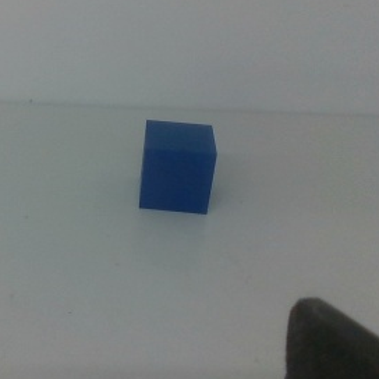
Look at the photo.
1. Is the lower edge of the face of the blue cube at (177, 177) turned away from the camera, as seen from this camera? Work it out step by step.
Normal (right, down, forward): (0.02, 0.60, -0.80)
Result: Yes
